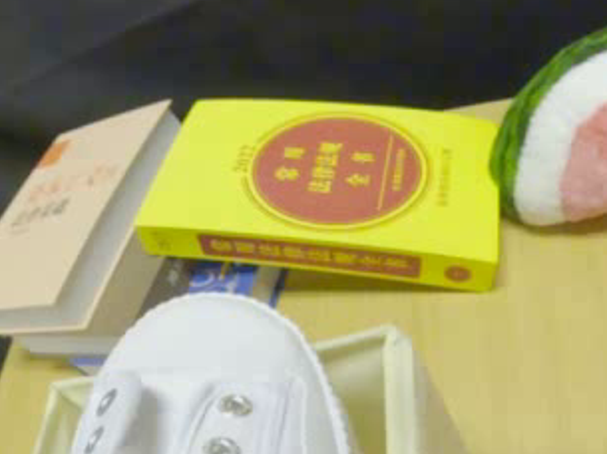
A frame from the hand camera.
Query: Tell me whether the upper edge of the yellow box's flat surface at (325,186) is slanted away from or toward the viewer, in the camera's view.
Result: away from the viewer
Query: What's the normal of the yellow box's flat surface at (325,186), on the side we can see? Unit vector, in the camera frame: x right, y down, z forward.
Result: x=-0.09, y=-0.65, z=-0.76
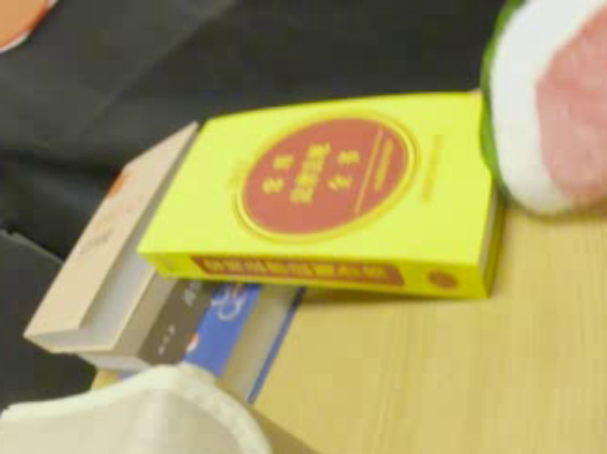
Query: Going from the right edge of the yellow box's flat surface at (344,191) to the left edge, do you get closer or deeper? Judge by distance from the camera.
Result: deeper
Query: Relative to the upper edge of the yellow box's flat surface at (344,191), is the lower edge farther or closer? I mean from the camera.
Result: closer
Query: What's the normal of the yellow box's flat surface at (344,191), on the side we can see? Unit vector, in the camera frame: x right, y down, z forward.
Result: x=-0.40, y=-0.62, z=-0.68
